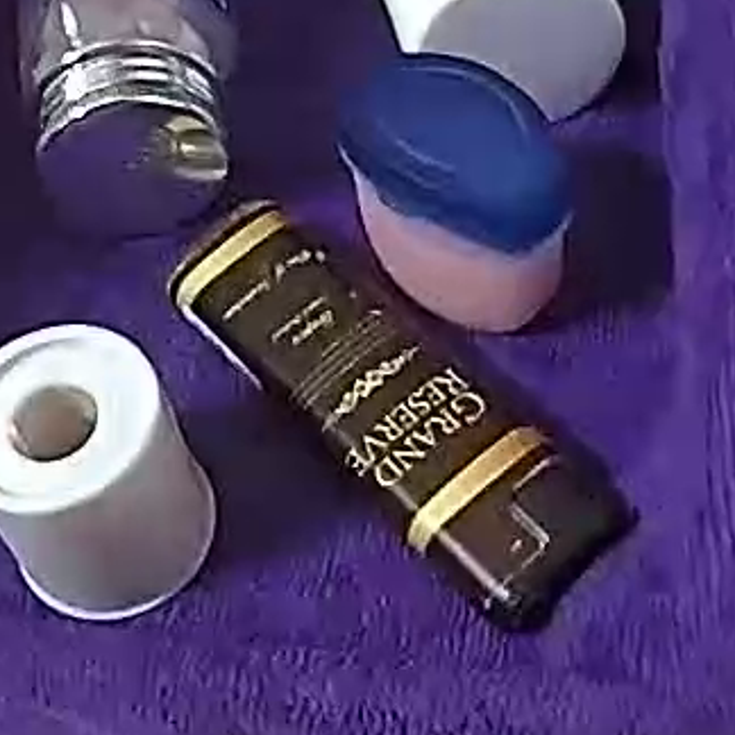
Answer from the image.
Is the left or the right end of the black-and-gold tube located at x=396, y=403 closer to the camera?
The right end
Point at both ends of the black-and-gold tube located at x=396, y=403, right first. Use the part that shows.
x=580, y=582 and x=209, y=227
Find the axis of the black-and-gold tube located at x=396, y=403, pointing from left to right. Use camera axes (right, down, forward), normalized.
[0.63, 0.59, -0.50]
